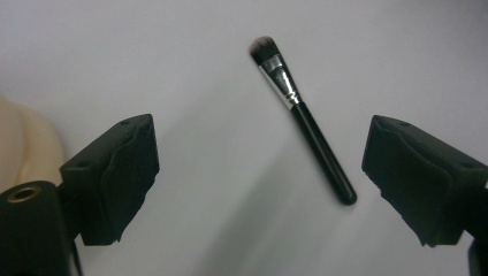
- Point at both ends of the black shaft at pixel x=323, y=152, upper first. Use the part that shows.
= x=296, y=104 and x=351, y=204
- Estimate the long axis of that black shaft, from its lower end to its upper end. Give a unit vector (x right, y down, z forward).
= x=-0.37, y=-0.86, z=0.35
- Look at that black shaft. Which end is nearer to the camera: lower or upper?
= lower
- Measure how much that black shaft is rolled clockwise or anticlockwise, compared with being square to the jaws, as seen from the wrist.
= anticlockwise by 28 deg
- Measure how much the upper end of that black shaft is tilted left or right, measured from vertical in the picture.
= left by 29 deg
